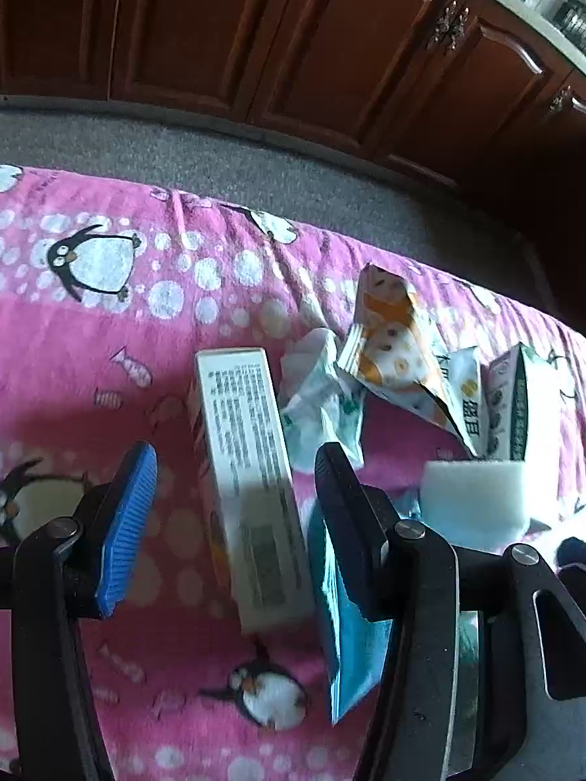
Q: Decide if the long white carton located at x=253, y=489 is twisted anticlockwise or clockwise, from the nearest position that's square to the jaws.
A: Anticlockwise.
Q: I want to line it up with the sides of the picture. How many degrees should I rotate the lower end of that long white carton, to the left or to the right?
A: Turn it 11 deg to the left.
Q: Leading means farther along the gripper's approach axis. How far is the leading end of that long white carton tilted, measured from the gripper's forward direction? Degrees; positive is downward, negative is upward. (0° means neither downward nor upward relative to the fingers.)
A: -53
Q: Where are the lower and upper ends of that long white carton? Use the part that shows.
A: x=282, y=629 and x=224, y=346
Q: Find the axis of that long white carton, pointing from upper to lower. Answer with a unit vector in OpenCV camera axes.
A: x=0.23, y=0.94, z=-0.26
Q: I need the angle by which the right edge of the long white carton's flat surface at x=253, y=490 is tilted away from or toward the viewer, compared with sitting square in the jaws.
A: 8 deg away from the viewer.
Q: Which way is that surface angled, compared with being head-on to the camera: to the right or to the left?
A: To the right.
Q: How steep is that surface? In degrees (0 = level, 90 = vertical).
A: 5 deg.
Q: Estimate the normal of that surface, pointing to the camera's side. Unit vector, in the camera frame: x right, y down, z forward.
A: x=0.28, y=-0.32, z=-0.90
